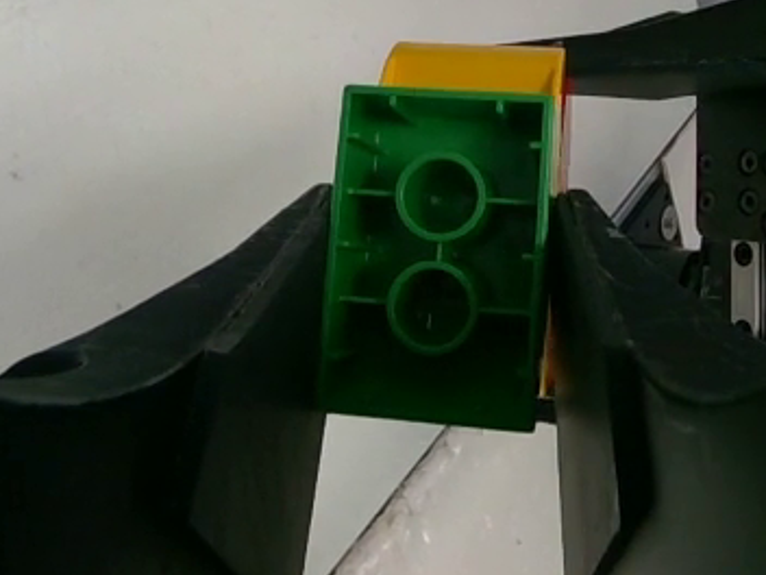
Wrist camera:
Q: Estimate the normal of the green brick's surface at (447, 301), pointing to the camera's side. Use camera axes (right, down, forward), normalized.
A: [-0.11, -0.06, -0.99]
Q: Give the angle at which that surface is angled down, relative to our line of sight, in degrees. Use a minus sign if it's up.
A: -2
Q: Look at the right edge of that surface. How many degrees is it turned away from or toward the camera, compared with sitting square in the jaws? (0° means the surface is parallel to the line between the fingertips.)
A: 0 degrees
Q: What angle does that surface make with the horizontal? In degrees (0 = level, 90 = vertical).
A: 54 degrees
